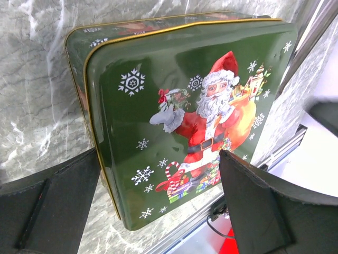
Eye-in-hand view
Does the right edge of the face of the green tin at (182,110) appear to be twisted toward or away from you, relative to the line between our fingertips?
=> Away from me.
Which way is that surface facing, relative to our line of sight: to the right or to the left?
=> To the right.
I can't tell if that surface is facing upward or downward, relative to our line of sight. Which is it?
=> Downward.
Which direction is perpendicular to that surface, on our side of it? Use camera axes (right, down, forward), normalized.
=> [0.55, 0.51, -0.66]
